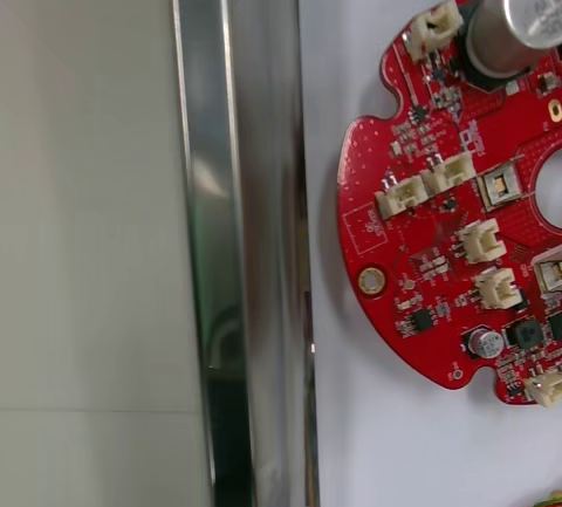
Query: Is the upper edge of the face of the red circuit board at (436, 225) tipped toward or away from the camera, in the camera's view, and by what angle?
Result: Away by 4 degrees.
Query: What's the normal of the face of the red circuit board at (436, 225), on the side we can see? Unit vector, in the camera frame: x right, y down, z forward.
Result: (0.06, -0.03, -1.00)
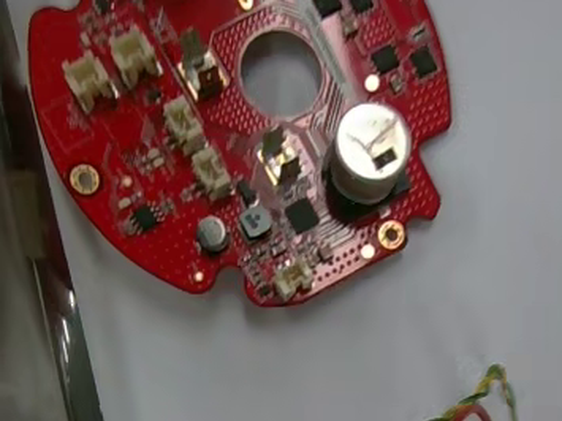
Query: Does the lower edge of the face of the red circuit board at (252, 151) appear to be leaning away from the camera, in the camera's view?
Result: Nope.
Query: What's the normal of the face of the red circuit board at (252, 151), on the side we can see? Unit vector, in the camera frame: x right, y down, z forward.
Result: (0.02, -0.31, -0.95)
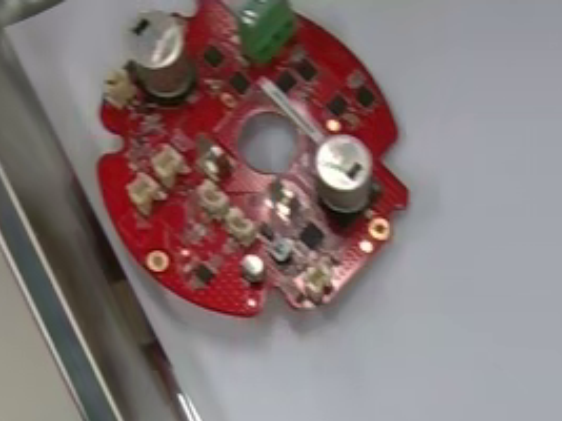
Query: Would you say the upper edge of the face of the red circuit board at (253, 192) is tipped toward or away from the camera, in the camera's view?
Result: Away.
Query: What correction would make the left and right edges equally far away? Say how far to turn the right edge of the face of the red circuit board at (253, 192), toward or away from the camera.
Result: Turn it away from the camera by 8 degrees.
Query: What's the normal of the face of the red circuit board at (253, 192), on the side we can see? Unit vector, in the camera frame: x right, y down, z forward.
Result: (-0.09, -0.43, -0.90)
